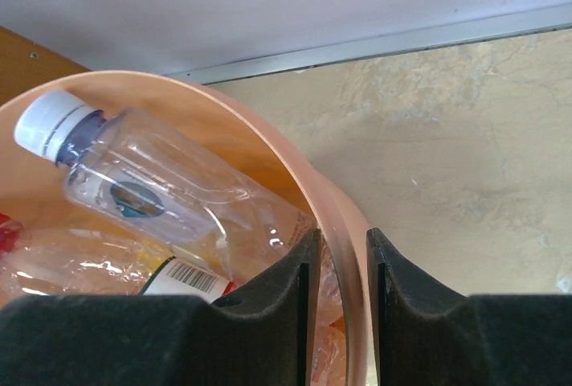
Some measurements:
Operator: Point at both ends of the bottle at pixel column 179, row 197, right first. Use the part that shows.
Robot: column 292, row 265 and column 29, row 106
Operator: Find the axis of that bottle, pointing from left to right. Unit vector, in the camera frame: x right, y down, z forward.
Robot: x=0.81, y=0.56, z=0.19
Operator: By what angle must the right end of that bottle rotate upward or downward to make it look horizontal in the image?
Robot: turn it upward by 31°
